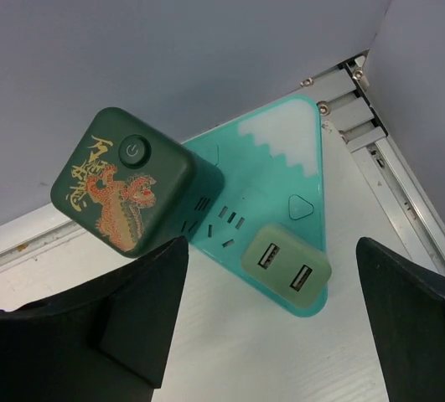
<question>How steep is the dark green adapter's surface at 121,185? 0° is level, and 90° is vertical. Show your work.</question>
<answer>Normal (right, down, forward): (-0.20, -0.10, -0.98)
Up: (-0.13, -0.25, -0.96)
Result: 10°</answer>
